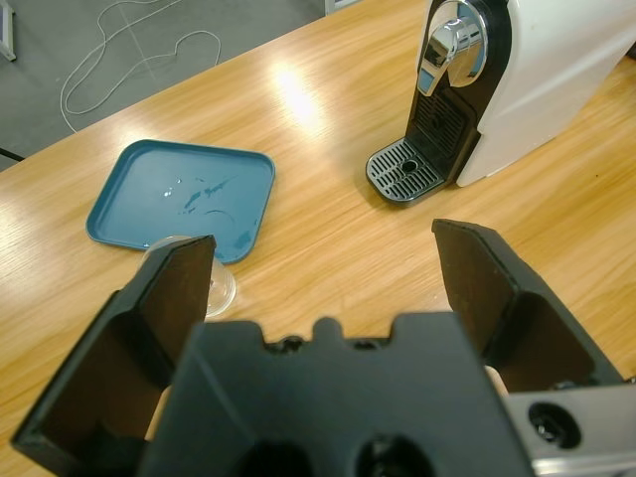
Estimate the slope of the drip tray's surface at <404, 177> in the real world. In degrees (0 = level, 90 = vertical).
0 degrees
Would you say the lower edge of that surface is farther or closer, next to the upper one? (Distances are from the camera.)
closer
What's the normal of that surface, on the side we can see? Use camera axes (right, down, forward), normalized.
(-0.09, -0.42, -0.90)
